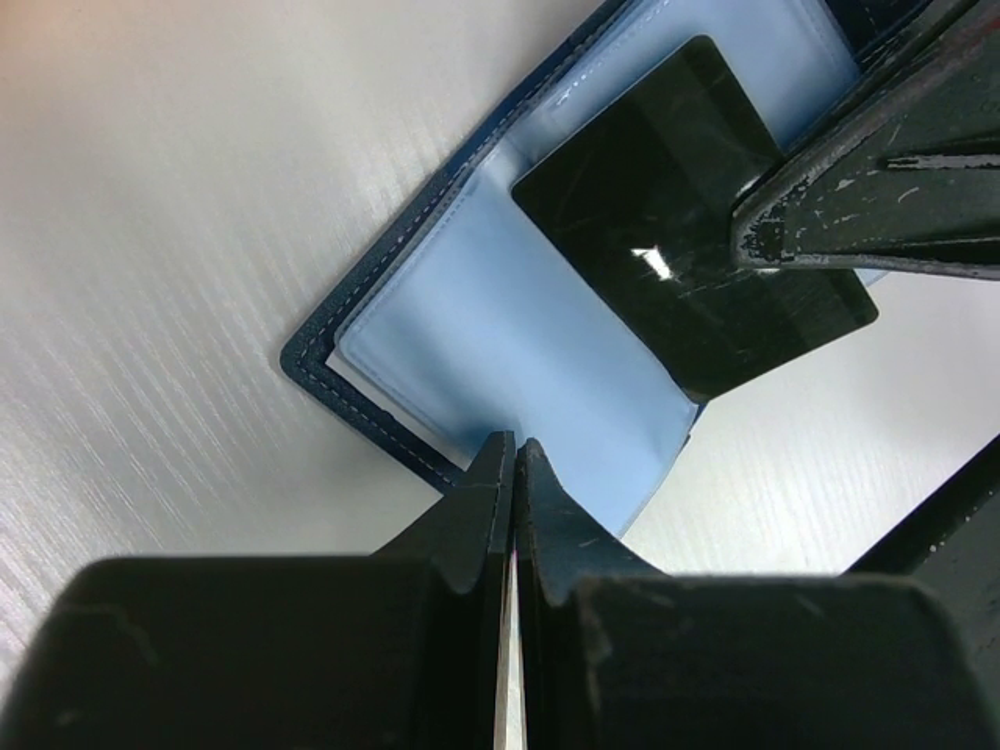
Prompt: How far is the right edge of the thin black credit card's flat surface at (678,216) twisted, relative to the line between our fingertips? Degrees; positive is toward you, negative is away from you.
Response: 1

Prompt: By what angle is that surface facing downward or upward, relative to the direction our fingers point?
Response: 22 deg upward

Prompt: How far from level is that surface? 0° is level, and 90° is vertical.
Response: 33 deg

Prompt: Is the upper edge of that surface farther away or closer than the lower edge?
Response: Closer

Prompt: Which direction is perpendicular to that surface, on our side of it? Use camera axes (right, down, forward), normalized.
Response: (-0.03, 0.48, -0.88)

